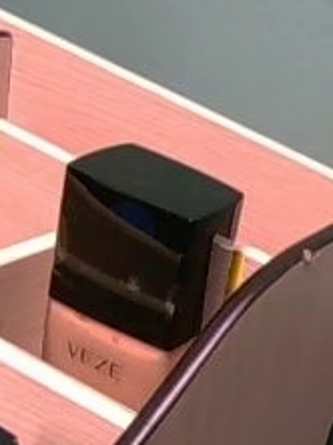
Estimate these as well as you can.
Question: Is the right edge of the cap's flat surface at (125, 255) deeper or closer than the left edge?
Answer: closer

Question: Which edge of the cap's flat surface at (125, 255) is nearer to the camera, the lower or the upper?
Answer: upper

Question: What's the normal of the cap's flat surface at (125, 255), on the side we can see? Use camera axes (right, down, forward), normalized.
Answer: x=-0.55, y=0.30, z=-0.78

